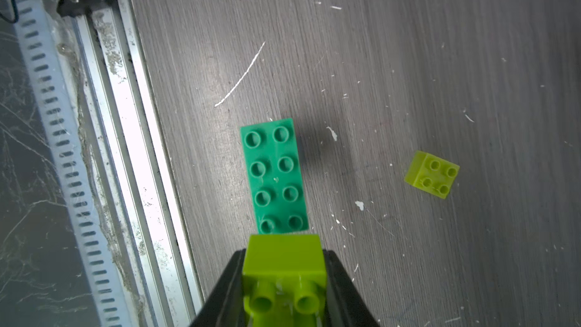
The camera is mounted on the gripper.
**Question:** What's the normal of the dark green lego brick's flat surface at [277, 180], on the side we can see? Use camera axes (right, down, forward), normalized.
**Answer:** (0.00, 0.16, -0.99)

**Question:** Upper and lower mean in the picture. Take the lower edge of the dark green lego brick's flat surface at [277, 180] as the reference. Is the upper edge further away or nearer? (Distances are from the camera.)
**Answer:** Nearer.

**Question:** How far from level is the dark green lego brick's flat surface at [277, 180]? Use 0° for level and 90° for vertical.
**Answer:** 5°.

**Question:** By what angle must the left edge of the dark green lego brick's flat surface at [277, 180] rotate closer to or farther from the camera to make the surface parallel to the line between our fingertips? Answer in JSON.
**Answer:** {"turn": "none", "degrees": 0}

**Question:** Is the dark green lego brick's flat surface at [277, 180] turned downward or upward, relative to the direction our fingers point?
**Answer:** Up.

